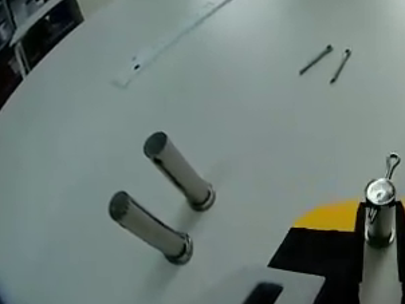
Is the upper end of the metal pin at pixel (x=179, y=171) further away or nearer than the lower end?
Nearer
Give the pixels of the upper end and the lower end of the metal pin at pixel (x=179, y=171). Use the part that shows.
(x=150, y=136) and (x=211, y=205)
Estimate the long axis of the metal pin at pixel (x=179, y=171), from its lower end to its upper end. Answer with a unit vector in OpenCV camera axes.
x=-0.45, y=-0.59, z=-0.67
